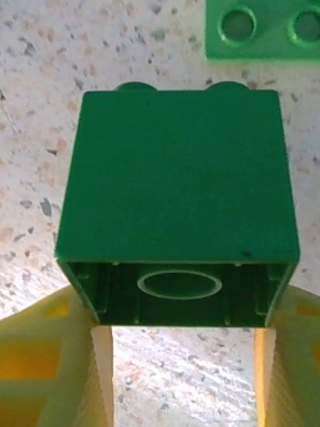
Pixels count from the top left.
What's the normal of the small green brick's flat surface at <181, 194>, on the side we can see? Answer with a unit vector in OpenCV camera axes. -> [-0.05, -0.46, -0.88]
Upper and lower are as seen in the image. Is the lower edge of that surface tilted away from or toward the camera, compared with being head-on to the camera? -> toward the camera
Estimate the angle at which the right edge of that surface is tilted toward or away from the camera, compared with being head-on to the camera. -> toward the camera by 1 deg
